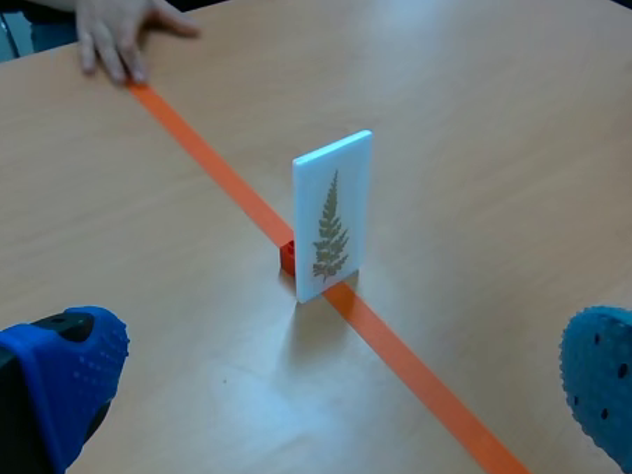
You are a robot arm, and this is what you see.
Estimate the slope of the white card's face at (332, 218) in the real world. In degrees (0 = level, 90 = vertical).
84°
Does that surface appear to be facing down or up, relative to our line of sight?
down
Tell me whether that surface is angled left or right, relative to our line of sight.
right
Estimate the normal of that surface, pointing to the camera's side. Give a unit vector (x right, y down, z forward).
[0.60, 0.53, -0.60]
